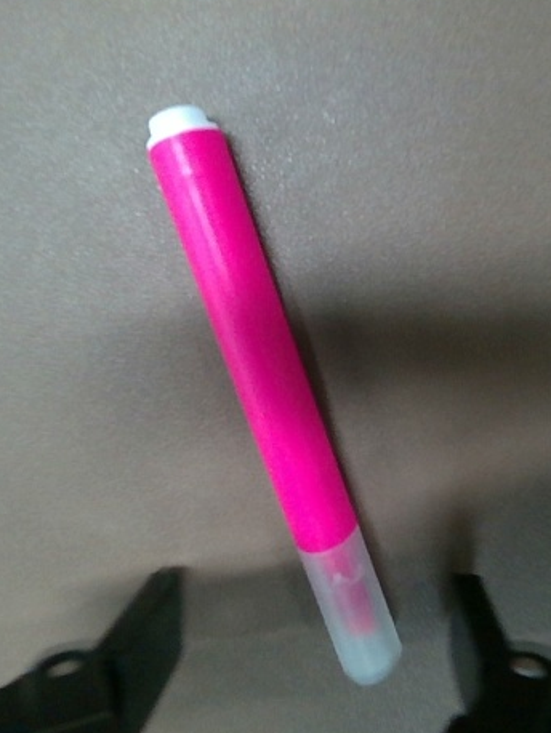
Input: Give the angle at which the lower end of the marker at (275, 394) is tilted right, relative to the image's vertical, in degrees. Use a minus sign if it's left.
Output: 20
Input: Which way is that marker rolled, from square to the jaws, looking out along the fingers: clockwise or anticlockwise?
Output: Anticlockwise
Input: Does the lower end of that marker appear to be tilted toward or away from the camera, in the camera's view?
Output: Away
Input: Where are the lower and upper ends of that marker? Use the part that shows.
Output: (381, 680) and (171, 108)
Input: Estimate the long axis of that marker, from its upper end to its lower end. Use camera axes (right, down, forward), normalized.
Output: [0.33, 0.92, 0.18]
